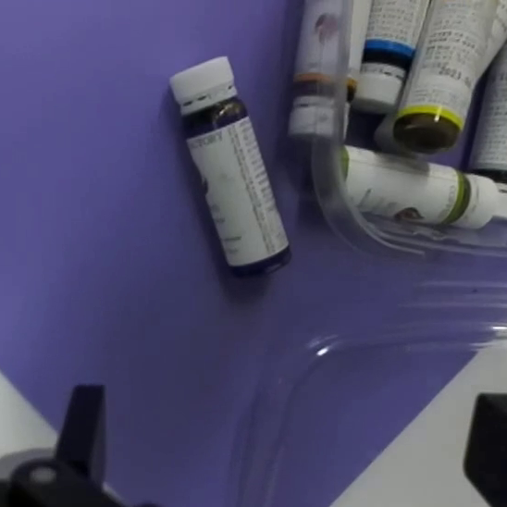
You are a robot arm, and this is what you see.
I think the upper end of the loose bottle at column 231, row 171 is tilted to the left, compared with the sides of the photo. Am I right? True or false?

true

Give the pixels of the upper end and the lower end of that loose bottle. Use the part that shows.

column 199, row 63 and column 262, row 271

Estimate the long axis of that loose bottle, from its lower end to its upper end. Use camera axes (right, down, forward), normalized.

(-0.29, -0.93, -0.20)

